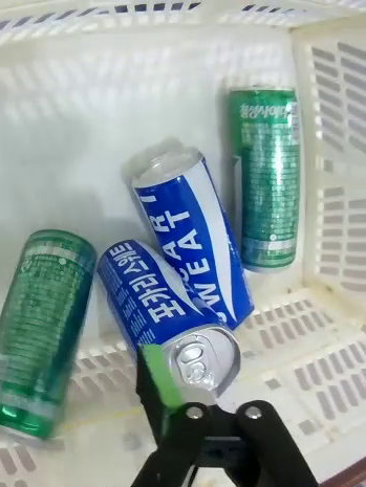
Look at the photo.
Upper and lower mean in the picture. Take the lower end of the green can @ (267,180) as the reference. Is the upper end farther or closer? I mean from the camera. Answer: closer
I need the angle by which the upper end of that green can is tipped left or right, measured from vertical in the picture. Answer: left by 3°
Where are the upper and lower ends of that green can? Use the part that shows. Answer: (258,88) and (267,272)
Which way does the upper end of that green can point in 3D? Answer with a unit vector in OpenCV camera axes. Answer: x=-0.06, y=-0.94, z=-0.34
